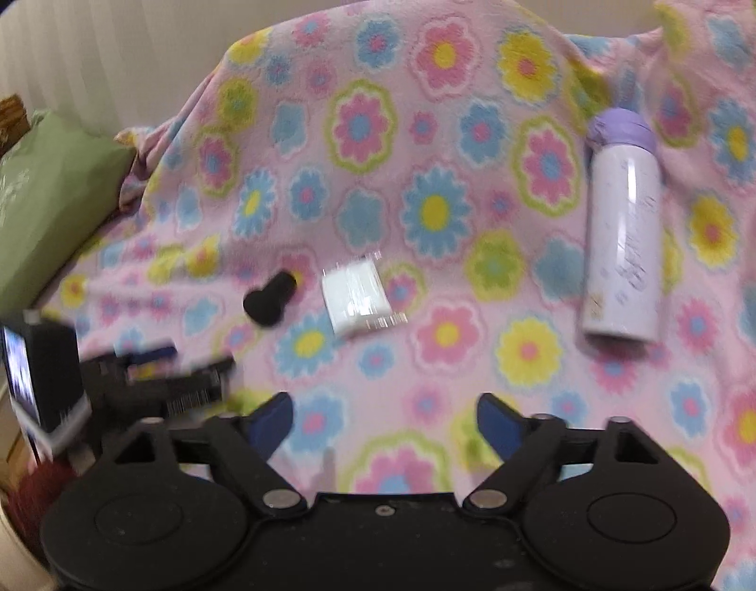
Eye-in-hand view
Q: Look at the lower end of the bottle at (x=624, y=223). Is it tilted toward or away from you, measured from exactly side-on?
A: Toward.
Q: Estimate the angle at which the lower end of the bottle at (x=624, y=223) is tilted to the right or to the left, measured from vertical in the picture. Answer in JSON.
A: {"direction": "left", "degrees": 1}
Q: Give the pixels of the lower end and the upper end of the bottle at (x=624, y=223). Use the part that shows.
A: (x=613, y=338) and (x=618, y=108)
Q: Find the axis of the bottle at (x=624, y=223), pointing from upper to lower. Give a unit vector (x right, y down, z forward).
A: x=-0.21, y=0.97, z=-0.08
